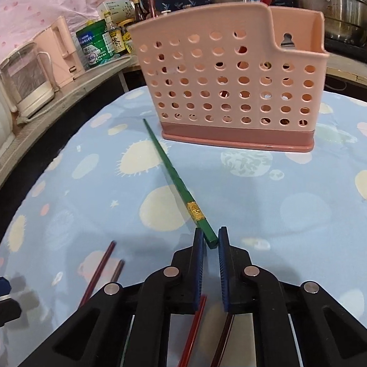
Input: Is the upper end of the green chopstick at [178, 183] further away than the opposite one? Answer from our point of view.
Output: Yes
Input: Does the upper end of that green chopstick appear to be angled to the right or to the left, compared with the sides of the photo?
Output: To the left
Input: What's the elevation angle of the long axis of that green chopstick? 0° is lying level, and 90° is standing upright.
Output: 3 deg
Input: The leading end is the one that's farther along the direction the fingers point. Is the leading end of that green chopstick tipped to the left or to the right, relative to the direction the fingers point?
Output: To the left
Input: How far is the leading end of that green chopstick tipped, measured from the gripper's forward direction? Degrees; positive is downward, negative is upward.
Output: -28
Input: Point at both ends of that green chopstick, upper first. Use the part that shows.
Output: [143, 118] and [216, 247]
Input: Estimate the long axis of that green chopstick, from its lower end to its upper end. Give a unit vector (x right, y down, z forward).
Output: x=-0.36, y=-0.60, z=0.72
